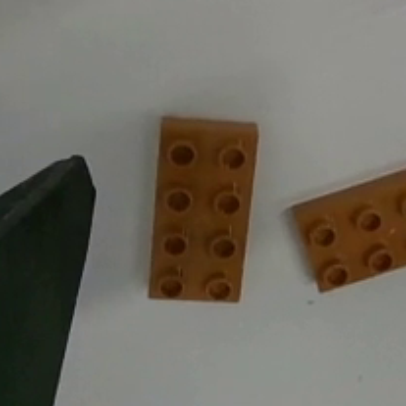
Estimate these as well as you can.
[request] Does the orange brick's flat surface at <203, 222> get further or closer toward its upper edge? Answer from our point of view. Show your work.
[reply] Normal (right, down, forward): [-0.01, 0.43, -0.90]
Result: Closer
